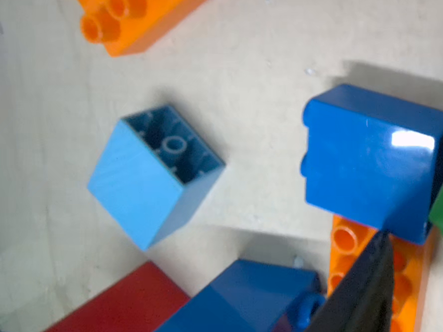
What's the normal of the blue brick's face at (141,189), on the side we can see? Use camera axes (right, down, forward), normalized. [-0.68, 0.37, -0.64]
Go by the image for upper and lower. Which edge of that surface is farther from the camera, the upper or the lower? Lower
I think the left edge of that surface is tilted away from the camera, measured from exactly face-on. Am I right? Yes
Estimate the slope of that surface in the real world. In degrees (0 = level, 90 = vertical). 5 degrees
